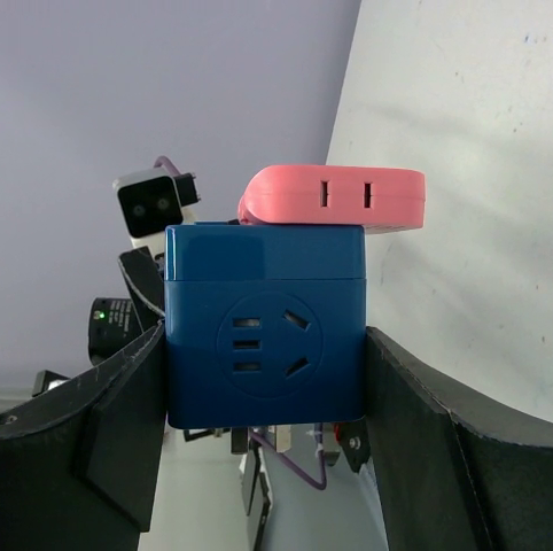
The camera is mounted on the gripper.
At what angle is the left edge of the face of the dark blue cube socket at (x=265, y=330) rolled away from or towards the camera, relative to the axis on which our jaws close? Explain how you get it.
Normal (right, down, forward): x=0.11, y=0.08, z=-0.99
Line between the fingertips: x=1.00, y=0.00, z=0.01
Result: towards the camera by 6 degrees
